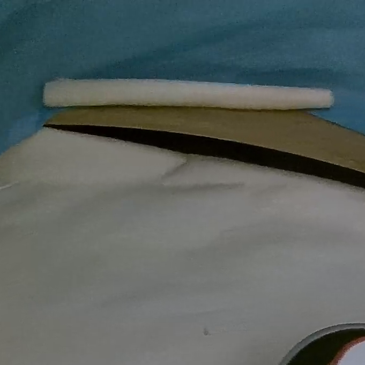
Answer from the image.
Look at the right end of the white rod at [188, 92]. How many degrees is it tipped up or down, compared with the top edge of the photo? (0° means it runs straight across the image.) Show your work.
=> Ends: right [332, 109]; left [43, 99]
Result: down by 2 degrees
